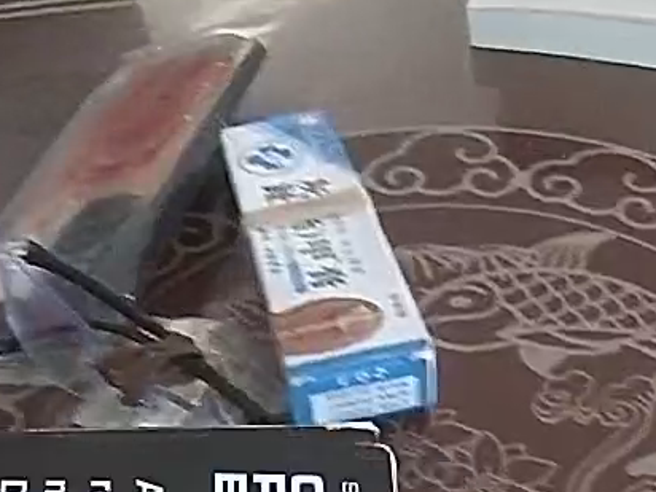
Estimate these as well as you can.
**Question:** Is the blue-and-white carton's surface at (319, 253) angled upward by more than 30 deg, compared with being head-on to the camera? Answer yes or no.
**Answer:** Yes.

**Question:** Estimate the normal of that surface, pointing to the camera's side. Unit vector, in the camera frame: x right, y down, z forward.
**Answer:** (-0.12, -0.79, -0.60)

